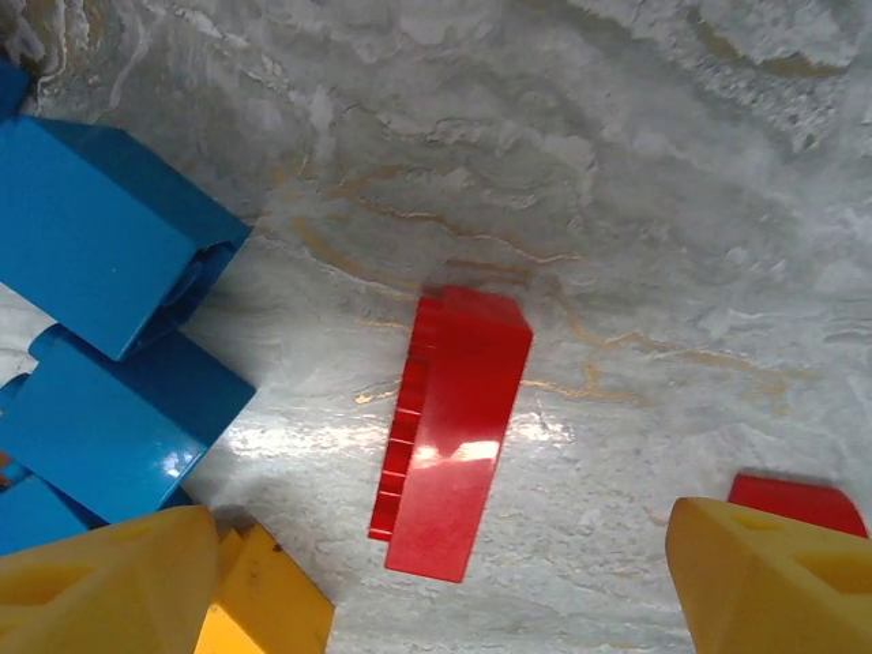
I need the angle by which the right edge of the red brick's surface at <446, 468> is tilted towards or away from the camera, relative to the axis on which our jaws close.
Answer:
1 deg towards.
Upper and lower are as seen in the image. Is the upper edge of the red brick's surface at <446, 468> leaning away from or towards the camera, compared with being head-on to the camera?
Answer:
Towards.
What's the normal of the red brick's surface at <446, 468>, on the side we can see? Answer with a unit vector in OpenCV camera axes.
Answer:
[-0.01, 0.28, -0.96]
